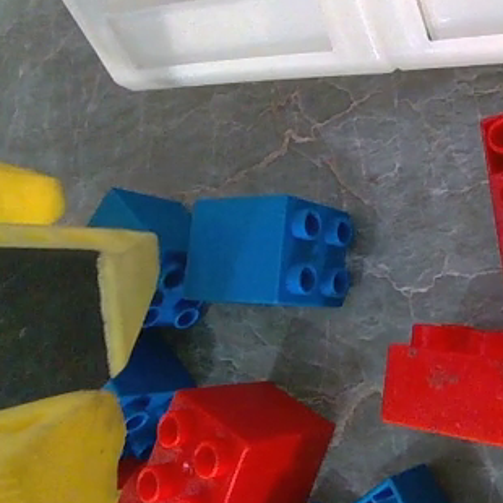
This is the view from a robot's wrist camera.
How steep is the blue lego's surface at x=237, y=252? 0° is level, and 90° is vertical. 1°.
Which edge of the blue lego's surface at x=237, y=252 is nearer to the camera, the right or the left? The right edge.
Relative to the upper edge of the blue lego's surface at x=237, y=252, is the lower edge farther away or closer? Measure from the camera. Closer.
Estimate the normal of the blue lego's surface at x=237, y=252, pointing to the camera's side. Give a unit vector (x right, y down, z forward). [-0.69, -0.12, -0.71]
